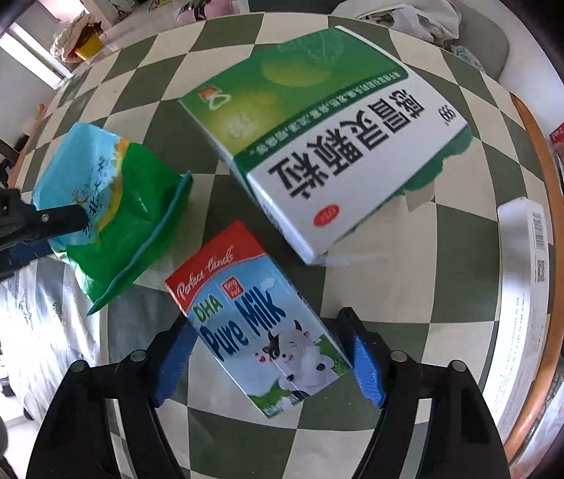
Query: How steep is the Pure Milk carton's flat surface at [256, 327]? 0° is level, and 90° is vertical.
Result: 4°
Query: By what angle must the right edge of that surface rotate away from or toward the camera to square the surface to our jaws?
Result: turn it 7° away from the camera
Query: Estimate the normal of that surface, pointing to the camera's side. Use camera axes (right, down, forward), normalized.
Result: (-0.07, -0.23, -0.97)
